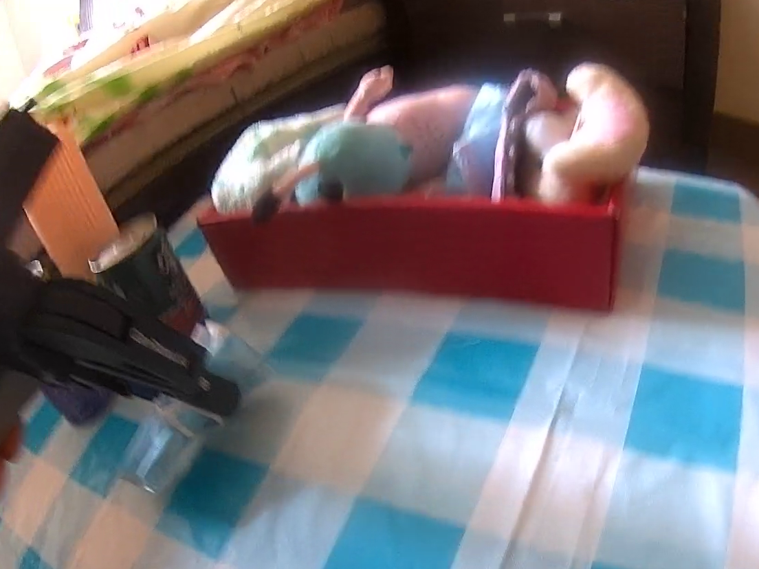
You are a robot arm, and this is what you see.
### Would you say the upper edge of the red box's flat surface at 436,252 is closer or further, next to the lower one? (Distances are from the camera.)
Closer.

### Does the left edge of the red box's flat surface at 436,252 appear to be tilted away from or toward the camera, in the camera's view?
Away from the camera.

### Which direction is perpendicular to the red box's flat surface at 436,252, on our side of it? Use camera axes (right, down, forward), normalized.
x=-0.41, y=0.62, z=-0.66

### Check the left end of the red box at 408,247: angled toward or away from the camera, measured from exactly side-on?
Away from the camera.

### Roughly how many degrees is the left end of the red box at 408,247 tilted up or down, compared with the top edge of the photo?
Up by 1°.

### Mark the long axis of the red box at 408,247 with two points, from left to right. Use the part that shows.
199,258 and 619,263

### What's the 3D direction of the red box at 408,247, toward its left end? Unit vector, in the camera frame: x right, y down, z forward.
x=-0.87, y=-0.04, z=0.50

